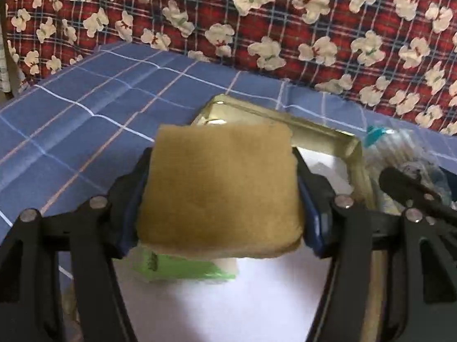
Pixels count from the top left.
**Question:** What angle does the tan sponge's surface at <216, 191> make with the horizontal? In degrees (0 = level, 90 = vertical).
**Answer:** 15 degrees

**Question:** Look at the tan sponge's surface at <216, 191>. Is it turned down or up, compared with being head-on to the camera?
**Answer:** up

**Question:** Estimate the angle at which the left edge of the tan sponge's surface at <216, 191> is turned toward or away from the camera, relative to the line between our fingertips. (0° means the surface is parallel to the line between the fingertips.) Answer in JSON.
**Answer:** {"direction": "away", "degrees": 1}

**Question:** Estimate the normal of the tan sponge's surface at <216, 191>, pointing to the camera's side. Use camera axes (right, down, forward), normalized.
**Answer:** x=0.02, y=-0.52, z=-0.85

